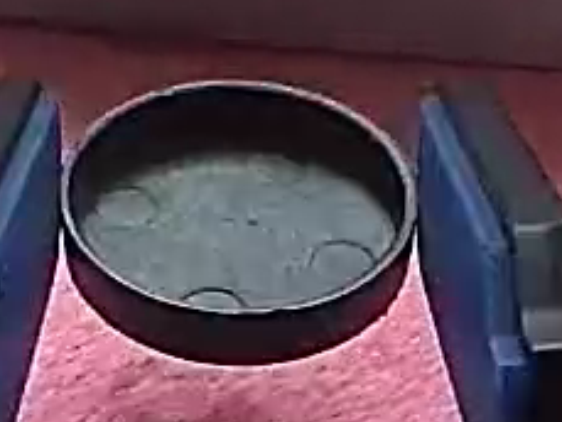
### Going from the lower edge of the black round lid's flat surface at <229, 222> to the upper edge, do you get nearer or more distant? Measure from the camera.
More distant.

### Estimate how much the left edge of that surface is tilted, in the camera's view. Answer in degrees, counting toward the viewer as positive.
0

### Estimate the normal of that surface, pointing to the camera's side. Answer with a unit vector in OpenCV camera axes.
(0.02, -0.69, -0.72)

